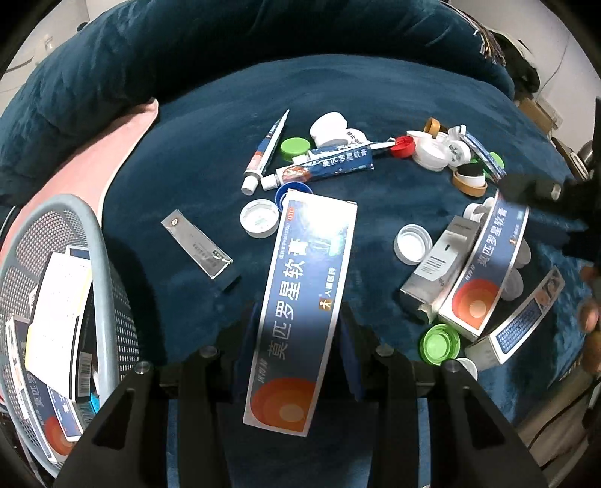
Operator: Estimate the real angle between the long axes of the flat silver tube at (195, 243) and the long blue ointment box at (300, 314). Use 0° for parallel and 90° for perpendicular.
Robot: 65°
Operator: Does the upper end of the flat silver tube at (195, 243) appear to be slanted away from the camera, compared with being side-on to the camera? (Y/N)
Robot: Y
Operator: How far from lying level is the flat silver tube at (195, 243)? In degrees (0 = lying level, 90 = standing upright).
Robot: 6°
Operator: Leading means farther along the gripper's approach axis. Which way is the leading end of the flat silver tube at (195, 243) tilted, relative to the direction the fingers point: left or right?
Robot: left
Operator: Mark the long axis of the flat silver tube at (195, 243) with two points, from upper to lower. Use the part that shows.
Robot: (167, 214) and (224, 272)
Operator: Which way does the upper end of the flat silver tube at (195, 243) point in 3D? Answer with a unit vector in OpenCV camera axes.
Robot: x=-0.76, y=-0.51, z=0.39
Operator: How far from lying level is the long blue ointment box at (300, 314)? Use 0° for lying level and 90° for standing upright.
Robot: 18°
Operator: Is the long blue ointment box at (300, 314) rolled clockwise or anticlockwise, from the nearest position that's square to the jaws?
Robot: clockwise
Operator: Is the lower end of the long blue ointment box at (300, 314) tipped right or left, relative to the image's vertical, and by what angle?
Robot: 11° left
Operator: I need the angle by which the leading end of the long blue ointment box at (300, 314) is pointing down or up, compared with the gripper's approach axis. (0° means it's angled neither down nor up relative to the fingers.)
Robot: 67° up
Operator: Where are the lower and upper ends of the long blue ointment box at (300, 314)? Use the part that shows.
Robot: (276, 432) and (322, 194)
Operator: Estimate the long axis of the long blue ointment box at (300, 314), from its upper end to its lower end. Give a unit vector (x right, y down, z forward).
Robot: x=-0.18, y=0.97, z=-0.16
